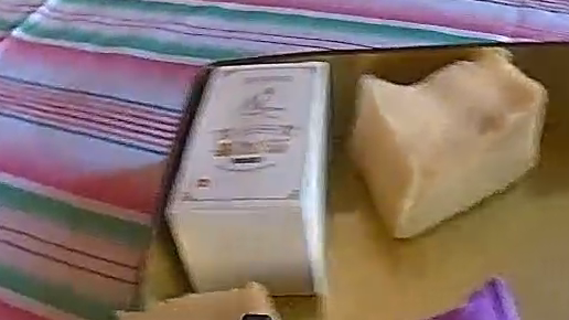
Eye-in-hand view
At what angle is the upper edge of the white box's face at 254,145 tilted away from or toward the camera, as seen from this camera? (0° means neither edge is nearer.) Away from the camera by 51 degrees
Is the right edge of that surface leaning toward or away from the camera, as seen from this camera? Toward the camera
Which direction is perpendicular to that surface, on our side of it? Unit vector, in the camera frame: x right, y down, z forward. (-0.13, -0.76, -0.64)
